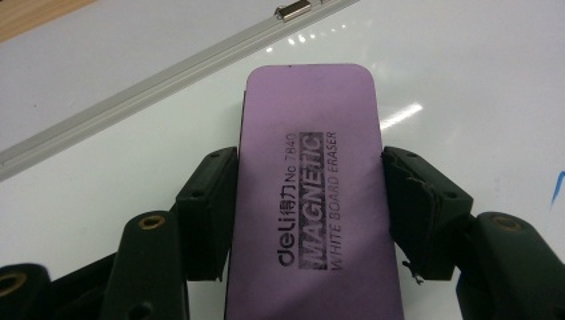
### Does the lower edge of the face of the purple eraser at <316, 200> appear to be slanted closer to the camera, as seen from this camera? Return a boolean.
True

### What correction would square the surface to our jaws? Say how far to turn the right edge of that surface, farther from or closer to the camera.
Turn it farther from the camera by 2°

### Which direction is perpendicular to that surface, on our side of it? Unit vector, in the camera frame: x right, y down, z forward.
x=-0.04, y=-0.42, z=-0.91

